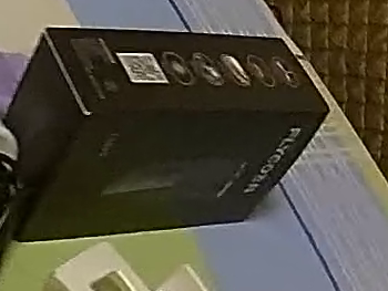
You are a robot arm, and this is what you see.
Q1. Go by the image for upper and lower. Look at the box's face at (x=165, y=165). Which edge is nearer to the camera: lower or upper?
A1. Upper.

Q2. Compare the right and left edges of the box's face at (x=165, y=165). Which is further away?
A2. Right.

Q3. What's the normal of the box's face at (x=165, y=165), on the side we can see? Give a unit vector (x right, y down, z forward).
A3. (0.43, 0.75, -0.50)

